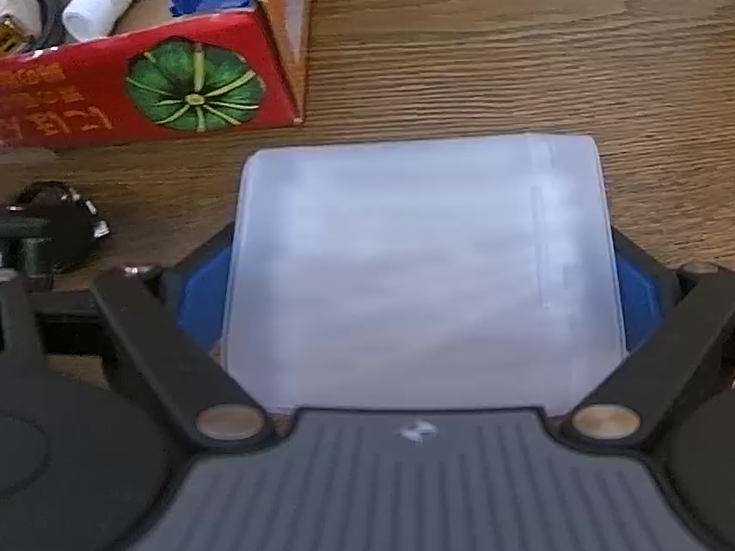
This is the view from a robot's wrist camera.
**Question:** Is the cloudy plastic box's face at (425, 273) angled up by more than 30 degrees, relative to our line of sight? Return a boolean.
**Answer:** false

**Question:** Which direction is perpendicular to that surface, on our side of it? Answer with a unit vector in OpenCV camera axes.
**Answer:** [-0.13, -0.34, -0.93]

